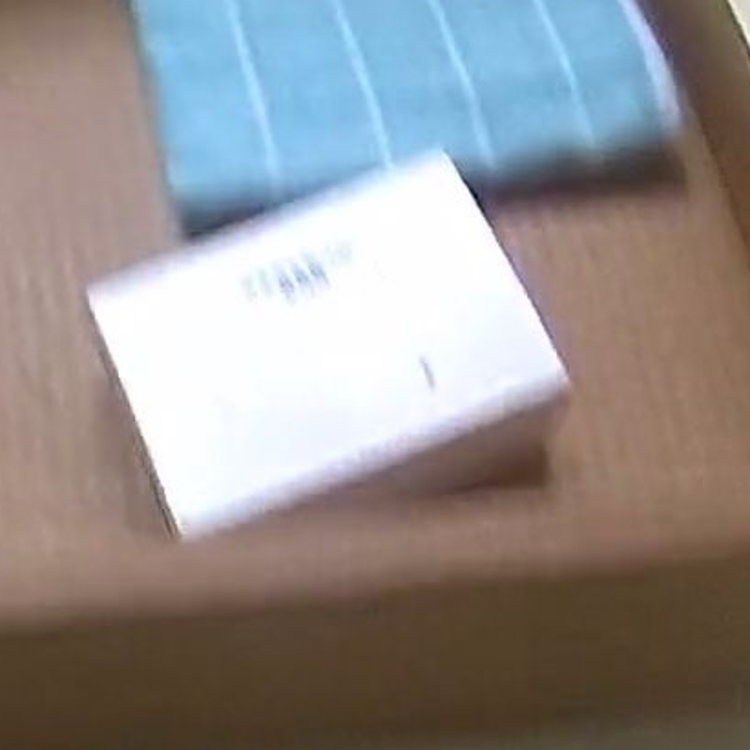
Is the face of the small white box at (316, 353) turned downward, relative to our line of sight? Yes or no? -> No
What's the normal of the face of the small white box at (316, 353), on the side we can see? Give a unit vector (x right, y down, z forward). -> (0.04, -0.45, -0.89)
